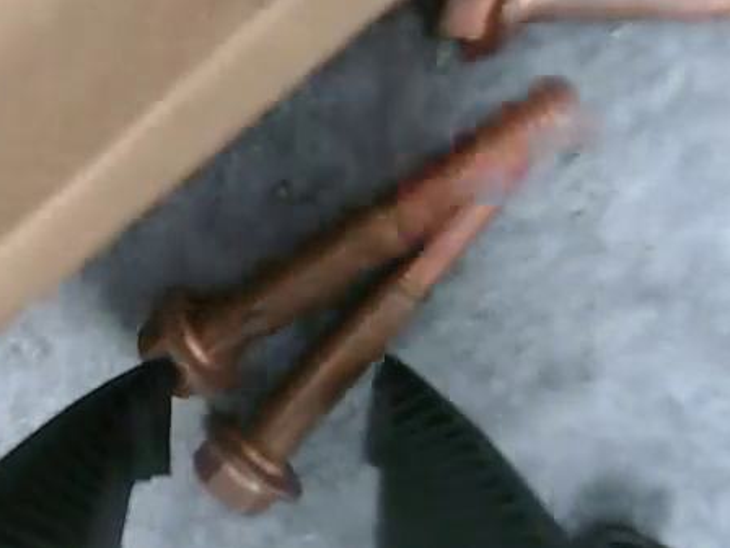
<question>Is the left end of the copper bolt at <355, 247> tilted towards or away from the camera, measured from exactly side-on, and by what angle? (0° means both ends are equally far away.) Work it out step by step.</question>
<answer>Ends: left <155, 377>; right <580, 101>
Axis, right to left (right, down, forward): x=-0.83, y=0.55, z=-0.07
Result: 5° towards</answer>
